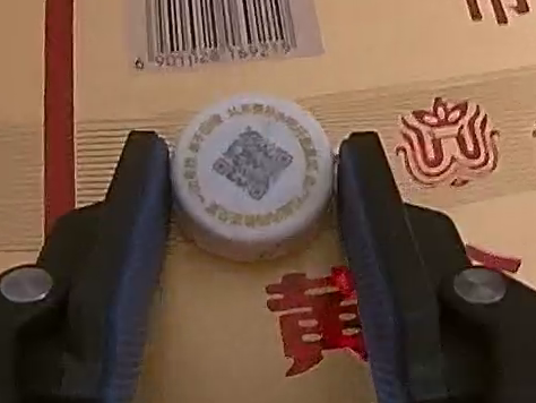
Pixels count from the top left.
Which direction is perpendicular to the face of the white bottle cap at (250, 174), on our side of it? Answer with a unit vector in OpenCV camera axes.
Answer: [0.09, -0.24, -0.97]
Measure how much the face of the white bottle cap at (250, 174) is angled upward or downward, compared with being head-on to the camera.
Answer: 16° up
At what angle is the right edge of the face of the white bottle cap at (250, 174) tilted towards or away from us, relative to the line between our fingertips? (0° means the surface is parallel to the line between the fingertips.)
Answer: 4° away
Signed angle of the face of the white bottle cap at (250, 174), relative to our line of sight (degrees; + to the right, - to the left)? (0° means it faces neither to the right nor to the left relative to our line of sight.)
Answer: 4
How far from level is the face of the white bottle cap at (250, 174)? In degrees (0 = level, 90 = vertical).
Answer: 9°
